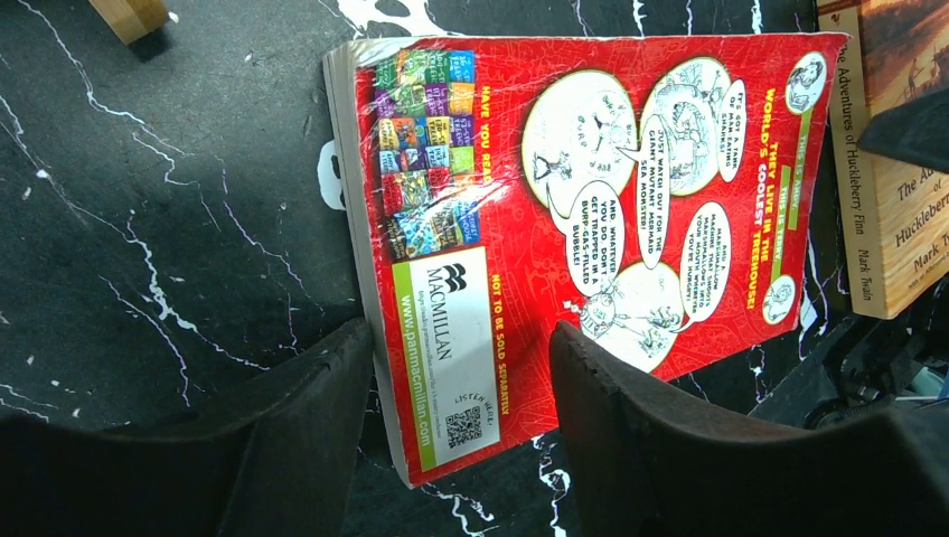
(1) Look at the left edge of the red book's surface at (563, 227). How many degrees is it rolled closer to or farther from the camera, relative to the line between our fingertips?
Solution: Closer by 26°.
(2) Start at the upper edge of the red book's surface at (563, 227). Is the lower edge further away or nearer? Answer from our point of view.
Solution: Further away.
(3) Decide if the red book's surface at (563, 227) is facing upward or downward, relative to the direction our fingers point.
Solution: Up.
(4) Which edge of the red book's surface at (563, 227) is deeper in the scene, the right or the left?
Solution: Right.
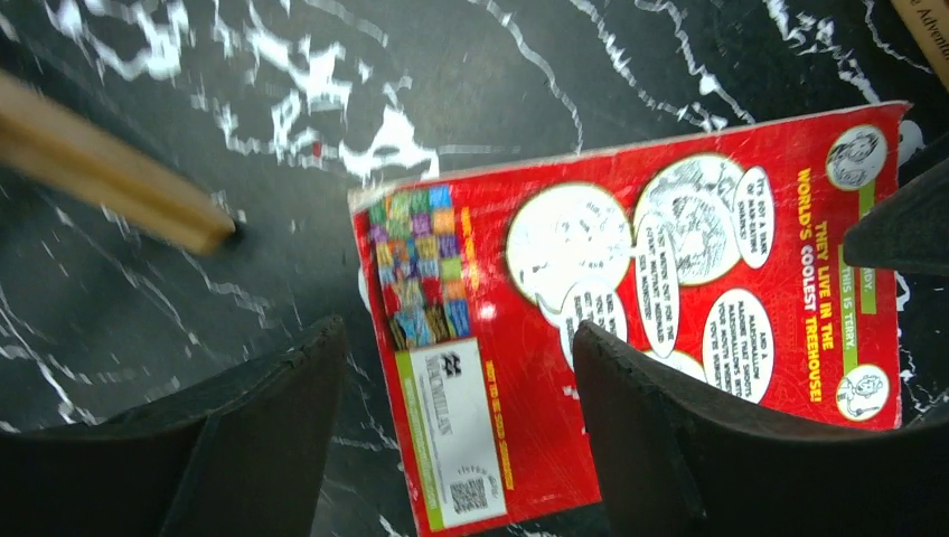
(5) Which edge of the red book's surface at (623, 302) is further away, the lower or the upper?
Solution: Lower.
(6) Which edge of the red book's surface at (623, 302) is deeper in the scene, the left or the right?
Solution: Right.
